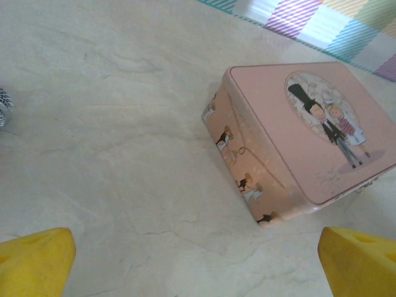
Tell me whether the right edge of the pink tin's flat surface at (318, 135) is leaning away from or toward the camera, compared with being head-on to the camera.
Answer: Away from the camera
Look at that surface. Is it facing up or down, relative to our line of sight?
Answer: Up
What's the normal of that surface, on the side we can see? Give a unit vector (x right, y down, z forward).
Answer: (0.35, -0.48, -0.80)
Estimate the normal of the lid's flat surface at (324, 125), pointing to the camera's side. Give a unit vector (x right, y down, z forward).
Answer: (0.35, -0.49, -0.80)
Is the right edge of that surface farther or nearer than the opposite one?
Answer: Farther
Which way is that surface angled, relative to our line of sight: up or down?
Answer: Up
